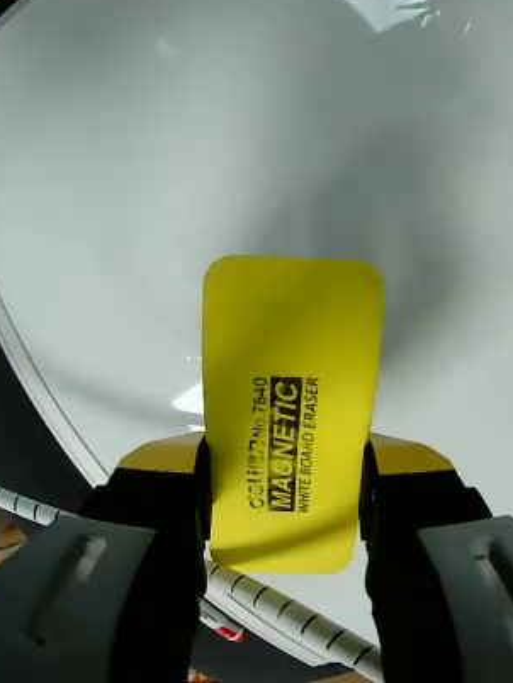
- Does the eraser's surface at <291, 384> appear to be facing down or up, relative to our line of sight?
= Down
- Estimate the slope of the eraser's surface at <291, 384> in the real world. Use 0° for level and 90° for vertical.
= 6°
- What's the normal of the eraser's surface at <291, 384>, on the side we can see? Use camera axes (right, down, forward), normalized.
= x=-0.09, y=0.11, z=-0.99
